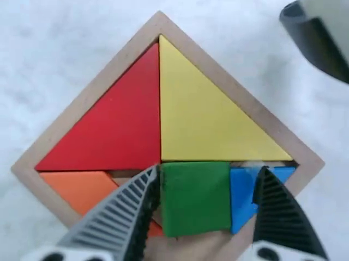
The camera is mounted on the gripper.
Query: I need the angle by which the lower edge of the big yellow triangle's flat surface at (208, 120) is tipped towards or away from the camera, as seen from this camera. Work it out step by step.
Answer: Normal (right, down, forward): [-0.01, -0.04, -1.00]
Result: 5 deg towards.
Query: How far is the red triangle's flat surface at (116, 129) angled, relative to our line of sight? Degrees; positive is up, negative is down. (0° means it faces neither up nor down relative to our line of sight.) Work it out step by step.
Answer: Normal (right, down, forward): [-0.05, -0.04, -1.00]
Result: 3
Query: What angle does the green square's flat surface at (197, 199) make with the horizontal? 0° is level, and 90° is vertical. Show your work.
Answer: Normal (right, down, forward): [0.06, -0.02, -1.00]
Up: [-0.03, -0.04, -1.00]
Result: 5 deg.
